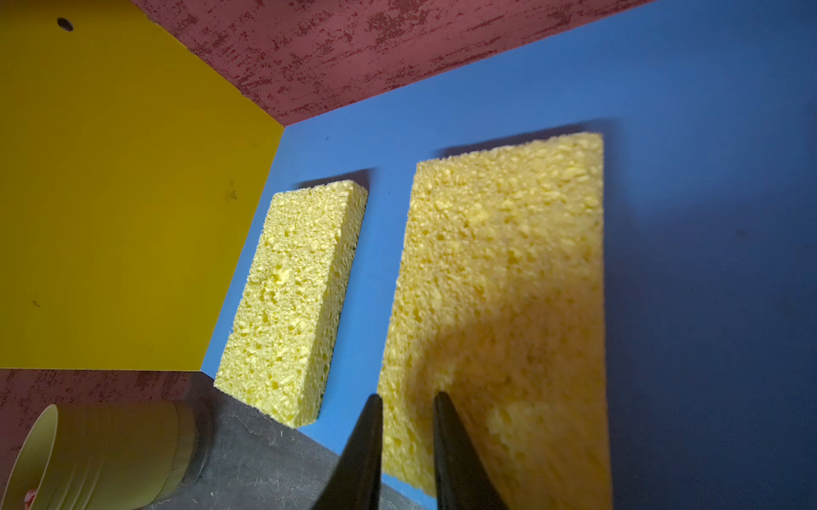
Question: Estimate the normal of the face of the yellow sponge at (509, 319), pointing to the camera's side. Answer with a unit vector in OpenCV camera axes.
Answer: (-0.49, -0.33, -0.81)

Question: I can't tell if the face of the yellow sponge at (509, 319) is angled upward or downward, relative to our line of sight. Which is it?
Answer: Upward.

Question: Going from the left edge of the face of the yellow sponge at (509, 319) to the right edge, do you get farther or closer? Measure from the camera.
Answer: Closer.

